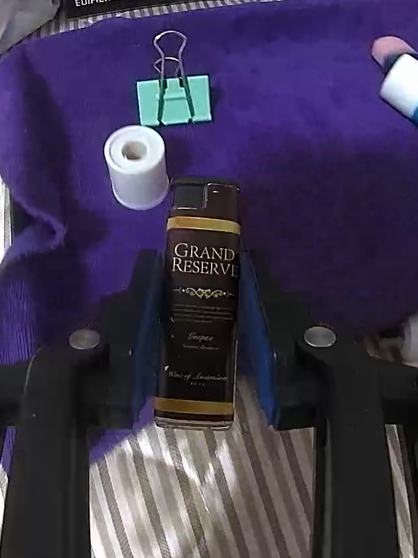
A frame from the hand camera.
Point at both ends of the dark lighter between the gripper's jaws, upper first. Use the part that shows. x=206, y=178 and x=196, y=429
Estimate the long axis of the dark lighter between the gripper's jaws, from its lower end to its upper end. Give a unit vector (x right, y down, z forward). [0.03, -0.98, 0.21]
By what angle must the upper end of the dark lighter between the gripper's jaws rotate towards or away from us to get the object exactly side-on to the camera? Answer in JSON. {"turn": "towards", "degrees": 9}
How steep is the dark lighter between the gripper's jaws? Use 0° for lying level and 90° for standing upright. 7°
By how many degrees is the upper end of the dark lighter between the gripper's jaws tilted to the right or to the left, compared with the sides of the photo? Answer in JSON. {"direction": "right", "degrees": 2}
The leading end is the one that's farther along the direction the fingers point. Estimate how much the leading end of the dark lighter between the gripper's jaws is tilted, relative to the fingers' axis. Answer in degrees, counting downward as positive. -45
